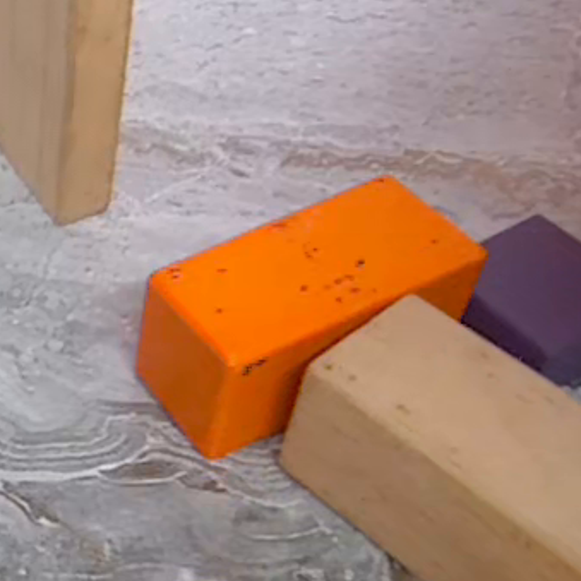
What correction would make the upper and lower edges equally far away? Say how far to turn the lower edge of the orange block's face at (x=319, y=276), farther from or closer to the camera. turn it farther from the camera by 47°
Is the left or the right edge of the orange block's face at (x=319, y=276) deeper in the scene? the right edge
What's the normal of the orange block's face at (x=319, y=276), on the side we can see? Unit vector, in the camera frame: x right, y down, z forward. x=0.17, y=-0.71, z=-0.68
